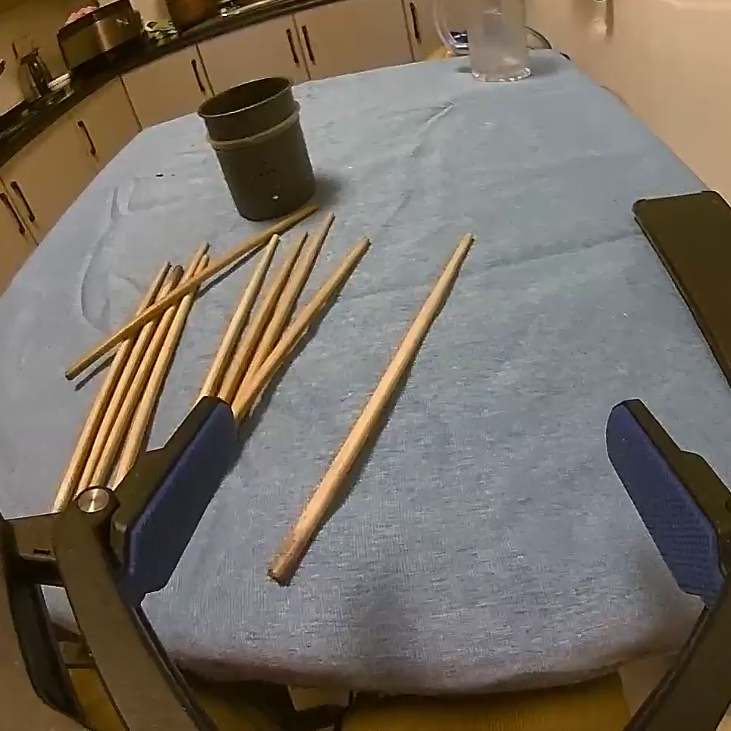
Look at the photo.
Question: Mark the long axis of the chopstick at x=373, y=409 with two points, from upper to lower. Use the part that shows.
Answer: x=471, y=234 and x=273, y=580

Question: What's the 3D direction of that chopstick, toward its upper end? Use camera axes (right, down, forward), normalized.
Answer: [0.45, -0.72, 0.53]

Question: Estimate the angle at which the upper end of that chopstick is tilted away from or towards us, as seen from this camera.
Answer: 34 degrees away

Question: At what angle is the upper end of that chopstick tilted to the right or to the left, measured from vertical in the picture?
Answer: 30 degrees right

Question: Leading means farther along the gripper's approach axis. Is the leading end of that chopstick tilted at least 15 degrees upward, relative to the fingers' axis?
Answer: Yes

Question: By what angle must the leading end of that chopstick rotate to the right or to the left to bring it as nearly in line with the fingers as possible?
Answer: Turn it 24 degrees left

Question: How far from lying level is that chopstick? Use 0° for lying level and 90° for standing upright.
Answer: 3 degrees

